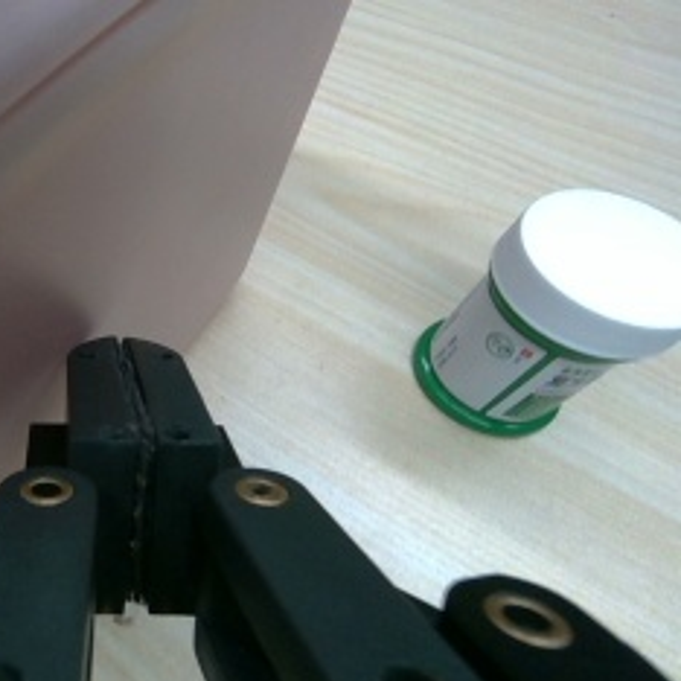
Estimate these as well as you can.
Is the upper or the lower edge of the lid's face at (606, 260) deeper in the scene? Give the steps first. Normal (right, down, forward): x=0.32, y=-0.54, z=-0.78
Result: upper
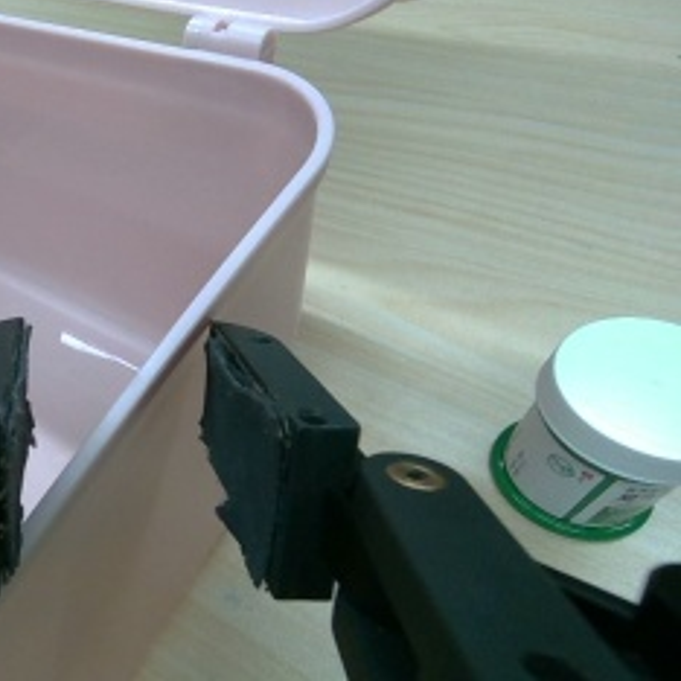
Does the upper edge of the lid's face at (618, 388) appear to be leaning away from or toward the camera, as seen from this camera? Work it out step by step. Normal (right, down, forward): x=0.11, y=-0.56, z=-0.82
Result: away
